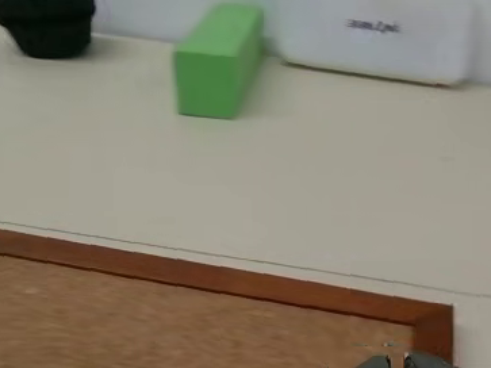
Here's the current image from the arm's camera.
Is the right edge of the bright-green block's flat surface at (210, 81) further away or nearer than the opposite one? Nearer
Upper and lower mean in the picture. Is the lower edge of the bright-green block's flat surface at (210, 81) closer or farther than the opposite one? Farther
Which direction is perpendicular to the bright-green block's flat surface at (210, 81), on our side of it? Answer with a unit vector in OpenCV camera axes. x=-0.14, y=0.39, z=-0.91
